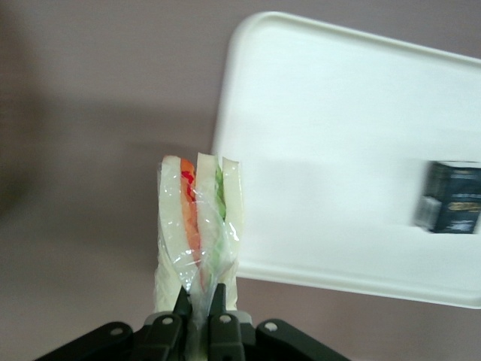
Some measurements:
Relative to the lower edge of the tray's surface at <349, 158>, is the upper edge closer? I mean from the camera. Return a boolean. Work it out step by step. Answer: Normal (right, down, forward): x=0.03, y=0.29, z=-0.96
Result: true
